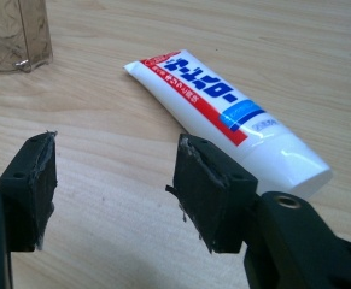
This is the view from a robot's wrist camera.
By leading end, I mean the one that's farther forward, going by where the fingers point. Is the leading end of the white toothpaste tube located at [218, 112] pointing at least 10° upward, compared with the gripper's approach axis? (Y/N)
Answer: Y
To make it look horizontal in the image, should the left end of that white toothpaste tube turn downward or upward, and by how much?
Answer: Turn it 37° downward
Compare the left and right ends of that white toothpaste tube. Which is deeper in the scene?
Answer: The left end
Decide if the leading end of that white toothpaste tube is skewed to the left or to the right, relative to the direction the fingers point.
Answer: To the left
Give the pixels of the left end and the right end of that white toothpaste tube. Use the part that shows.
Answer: [136, 50] and [319, 189]
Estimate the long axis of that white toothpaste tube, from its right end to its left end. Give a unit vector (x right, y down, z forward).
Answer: [-0.55, -0.61, 0.56]
